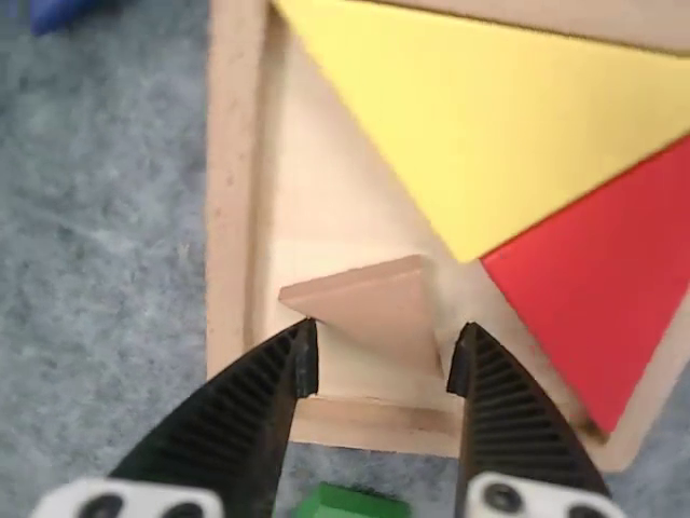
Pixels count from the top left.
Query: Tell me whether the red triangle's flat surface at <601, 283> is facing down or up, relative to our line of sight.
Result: Down.
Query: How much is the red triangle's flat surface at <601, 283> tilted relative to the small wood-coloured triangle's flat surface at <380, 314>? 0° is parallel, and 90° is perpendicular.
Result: 10 degrees.
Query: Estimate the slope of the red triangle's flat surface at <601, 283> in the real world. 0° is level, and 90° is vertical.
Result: 1 degree.
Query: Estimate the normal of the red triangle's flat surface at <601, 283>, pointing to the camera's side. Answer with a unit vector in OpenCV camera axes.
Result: (-0.05, 0.46, -0.89)
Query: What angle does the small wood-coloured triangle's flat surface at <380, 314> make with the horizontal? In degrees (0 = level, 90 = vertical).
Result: 11 degrees.
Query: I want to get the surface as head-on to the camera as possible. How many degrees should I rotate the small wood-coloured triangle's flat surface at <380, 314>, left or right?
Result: Turn it 4 degrees right.
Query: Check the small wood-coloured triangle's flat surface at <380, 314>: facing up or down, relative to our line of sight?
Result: Down.
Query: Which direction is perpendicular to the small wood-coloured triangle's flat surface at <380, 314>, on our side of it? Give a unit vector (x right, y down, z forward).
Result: (-0.11, 0.60, -0.79)
